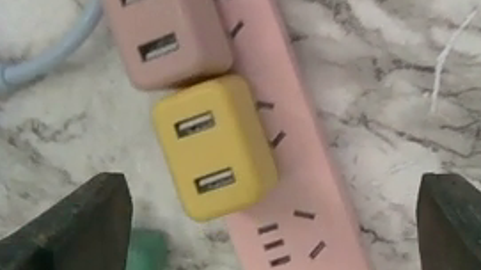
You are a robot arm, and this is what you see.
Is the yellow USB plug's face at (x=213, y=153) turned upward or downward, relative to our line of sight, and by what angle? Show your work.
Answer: Normal (right, down, forward): (-0.17, 0.12, -0.98)
Result: 9 deg down.
